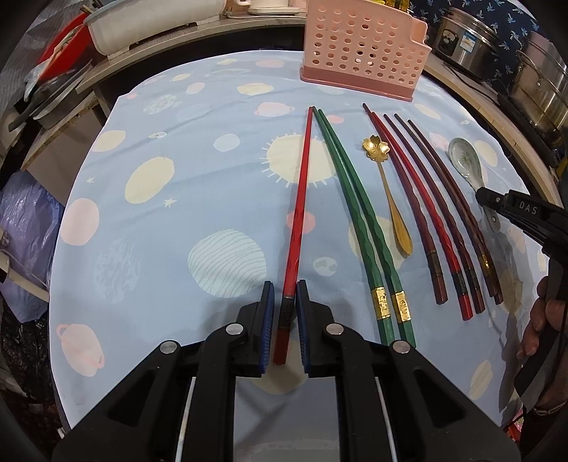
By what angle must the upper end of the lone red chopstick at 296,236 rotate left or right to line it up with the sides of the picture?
turn it 7° left

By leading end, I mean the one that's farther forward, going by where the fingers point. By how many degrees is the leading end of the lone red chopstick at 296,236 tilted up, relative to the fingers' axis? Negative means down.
46

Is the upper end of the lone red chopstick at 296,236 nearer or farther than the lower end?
farther

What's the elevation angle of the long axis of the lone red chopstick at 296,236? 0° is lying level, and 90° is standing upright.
1°

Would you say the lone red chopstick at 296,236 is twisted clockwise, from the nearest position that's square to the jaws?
yes

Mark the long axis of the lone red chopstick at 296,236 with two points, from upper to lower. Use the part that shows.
310,106 and 278,365

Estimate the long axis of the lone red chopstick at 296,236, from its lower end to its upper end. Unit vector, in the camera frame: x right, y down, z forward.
(0.14, -0.87, 0.48)

